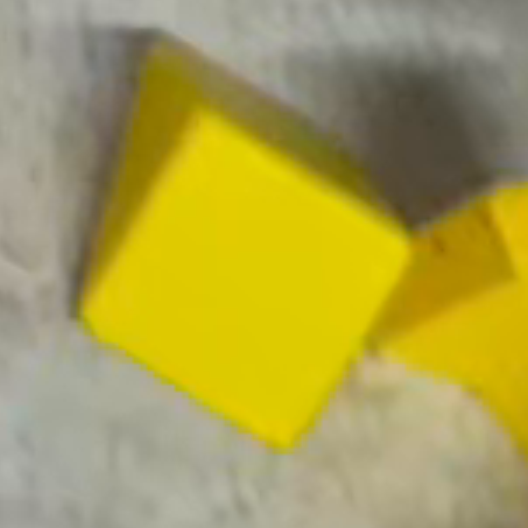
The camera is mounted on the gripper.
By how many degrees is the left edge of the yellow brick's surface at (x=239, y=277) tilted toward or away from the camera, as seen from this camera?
17° toward the camera
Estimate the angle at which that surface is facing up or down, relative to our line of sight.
21° down
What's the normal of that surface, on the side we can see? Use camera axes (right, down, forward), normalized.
[0.28, 0.34, -0.90]
